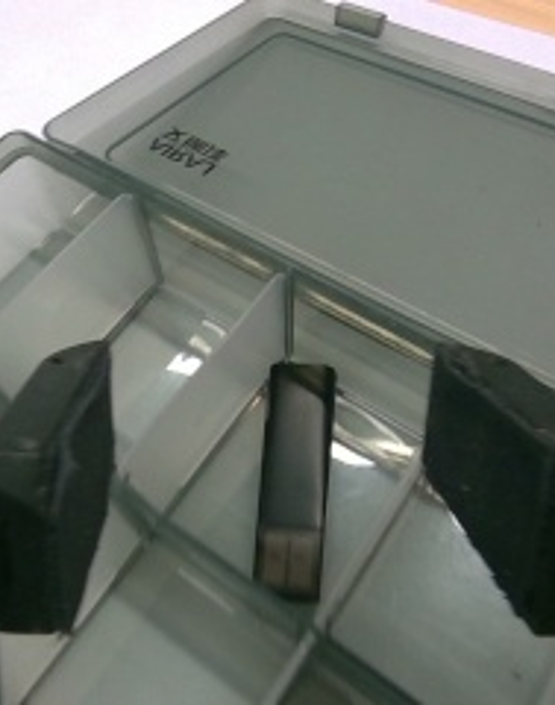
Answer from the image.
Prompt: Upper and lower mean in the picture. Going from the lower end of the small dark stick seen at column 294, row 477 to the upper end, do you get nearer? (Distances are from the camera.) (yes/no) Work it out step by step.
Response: Ends: upper column 306, row 364; lower column 282, row 597
Axis, lower to upper (right, down, forward): x=0.11, y=-0.88, z=0.46
Result: no

